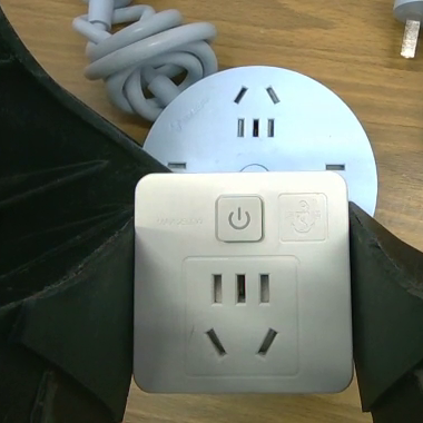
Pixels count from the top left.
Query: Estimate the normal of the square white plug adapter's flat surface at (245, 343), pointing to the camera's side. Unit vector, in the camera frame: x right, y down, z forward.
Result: [-0.12, 0.02, -0.99]
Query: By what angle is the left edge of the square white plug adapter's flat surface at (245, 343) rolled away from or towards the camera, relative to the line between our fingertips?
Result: 0 degrees
